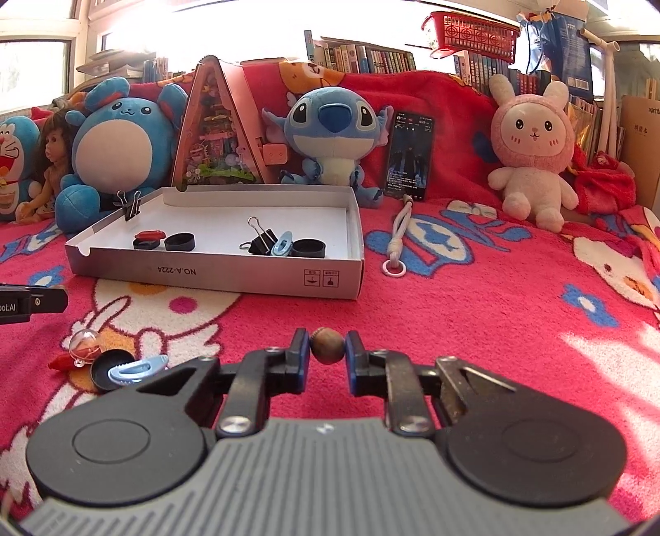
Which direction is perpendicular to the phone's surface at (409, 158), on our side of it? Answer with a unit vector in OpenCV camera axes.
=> x=-0.16, y=0.19, z=-0.97
